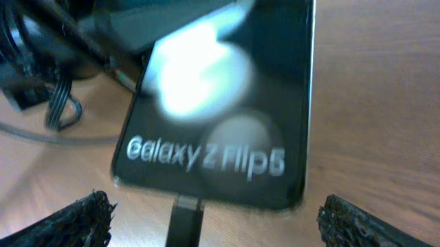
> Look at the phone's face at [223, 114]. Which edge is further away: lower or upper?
Upper
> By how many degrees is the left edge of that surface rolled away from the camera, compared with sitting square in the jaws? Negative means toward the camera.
18
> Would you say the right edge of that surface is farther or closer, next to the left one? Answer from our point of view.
Closer
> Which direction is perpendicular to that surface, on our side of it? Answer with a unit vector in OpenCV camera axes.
[-0.31, -0.42, -0.86]
